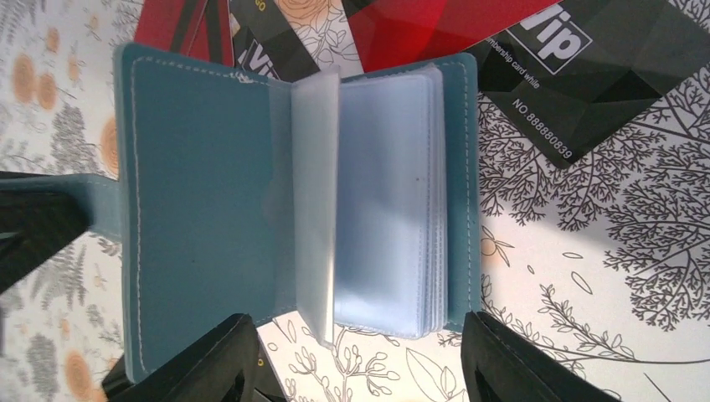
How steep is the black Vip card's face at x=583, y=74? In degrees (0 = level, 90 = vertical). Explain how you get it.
Normal (right, down, forward): x=-0.46, y=0.05, z=-0.89
Up: x=-0.46, y=0.05, z=-0.88
Result: 1°
